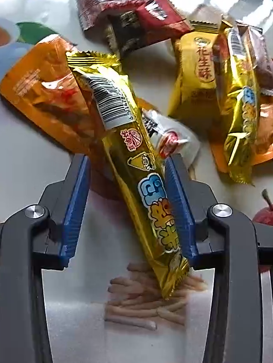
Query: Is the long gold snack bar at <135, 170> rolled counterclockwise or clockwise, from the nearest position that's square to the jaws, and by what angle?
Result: CCW by 22°
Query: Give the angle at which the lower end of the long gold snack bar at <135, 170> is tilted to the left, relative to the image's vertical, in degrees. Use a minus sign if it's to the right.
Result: -20
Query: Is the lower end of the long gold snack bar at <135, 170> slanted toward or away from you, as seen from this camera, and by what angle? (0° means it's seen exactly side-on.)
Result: Away by 7°
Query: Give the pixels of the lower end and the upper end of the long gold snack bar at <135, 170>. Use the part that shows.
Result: <181, 293> and <91, 43>
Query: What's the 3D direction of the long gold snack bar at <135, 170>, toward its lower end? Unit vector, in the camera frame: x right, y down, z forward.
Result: (0.33, 0.93, 0.14)
